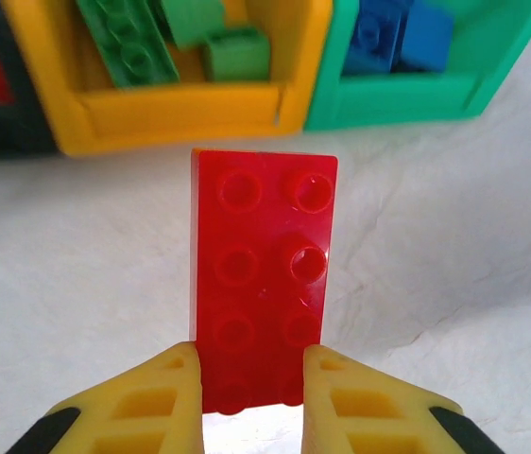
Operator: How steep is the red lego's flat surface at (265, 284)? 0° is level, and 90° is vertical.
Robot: 11°
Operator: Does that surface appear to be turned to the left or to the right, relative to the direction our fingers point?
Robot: to the right
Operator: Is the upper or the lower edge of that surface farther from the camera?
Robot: the lower edge
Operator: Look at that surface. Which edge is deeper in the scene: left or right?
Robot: the right edge
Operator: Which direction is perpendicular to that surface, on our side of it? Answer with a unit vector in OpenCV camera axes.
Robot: x=0.23, y=0.14, z=-0.96
